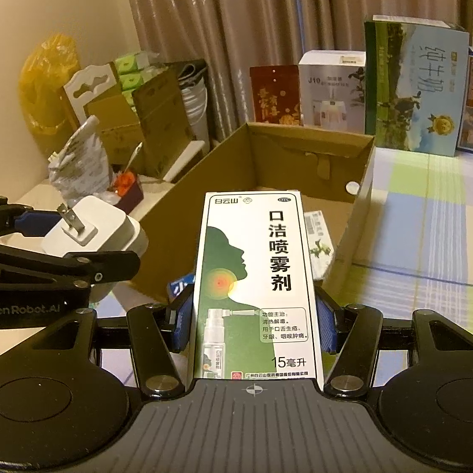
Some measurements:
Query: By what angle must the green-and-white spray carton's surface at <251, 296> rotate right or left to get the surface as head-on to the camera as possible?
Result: turn it right by 2°
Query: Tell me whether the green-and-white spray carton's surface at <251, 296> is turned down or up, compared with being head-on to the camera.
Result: up
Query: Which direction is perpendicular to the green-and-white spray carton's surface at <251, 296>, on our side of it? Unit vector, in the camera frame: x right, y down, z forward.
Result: (-0.06, -0.63, -0.78)
